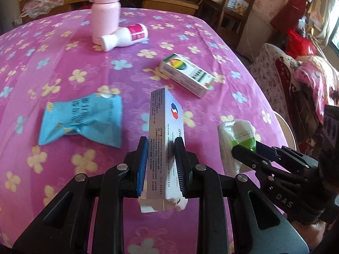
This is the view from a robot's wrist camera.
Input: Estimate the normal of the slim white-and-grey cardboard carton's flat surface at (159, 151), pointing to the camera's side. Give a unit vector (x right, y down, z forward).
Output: [-0.32, -0.35, -0.88]
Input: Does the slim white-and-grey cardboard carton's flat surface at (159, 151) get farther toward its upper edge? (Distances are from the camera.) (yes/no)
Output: Yes
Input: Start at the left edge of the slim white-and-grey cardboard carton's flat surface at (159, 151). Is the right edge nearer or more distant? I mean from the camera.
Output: Nearer
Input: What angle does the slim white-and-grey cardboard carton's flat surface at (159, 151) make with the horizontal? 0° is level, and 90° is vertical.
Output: 34°
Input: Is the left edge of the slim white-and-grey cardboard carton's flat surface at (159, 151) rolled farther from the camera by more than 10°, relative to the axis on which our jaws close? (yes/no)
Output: Yes
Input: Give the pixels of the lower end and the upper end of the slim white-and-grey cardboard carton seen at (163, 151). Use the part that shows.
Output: (159, 213) and (166, 88)
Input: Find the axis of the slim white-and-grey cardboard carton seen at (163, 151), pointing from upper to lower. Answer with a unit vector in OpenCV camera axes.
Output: [-0.03, 0.92, -0.40]
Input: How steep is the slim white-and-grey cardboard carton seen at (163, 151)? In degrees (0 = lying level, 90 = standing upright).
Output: 4°
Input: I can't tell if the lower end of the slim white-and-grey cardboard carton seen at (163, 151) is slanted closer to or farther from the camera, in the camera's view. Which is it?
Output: Closer to the camera
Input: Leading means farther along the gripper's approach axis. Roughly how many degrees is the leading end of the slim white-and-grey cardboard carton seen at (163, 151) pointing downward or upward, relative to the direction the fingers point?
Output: 44° upward
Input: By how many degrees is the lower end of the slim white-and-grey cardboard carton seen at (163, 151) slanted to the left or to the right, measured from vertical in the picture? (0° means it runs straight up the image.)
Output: 3° to the left
